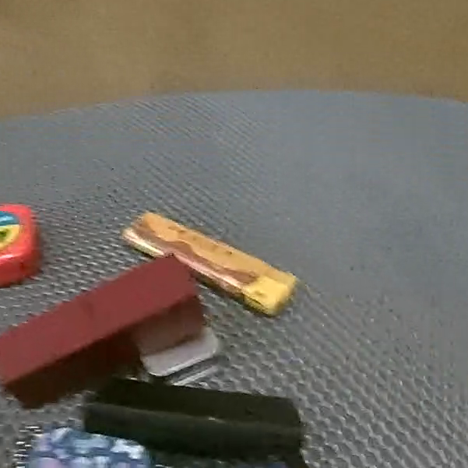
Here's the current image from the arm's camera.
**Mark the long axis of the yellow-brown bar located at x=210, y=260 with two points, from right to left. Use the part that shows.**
x=291, y=302 and x=127, y=220

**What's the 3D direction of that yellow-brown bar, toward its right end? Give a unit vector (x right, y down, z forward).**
x=0.85, y=0.40, z=-0.34

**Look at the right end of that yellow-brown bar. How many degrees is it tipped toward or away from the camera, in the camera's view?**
22 deg toward

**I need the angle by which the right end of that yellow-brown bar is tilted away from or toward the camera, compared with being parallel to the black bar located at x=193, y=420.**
23 deg toward

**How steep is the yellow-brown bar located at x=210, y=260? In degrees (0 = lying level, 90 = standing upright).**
1 deg

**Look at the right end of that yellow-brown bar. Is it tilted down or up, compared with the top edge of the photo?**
down

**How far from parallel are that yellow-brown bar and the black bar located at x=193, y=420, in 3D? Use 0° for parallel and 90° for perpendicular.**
30 deg

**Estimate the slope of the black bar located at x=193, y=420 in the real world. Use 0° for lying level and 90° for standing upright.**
4 deg

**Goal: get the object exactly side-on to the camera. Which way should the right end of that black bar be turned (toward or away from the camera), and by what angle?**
turn it 3 deg toward the camera

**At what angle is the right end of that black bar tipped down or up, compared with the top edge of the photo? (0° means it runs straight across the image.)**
7 deg down

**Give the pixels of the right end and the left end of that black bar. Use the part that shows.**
x=304, y=433 and x=83, y=404

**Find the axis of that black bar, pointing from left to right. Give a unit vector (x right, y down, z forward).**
x=0.99, y=0.12, z=0.08

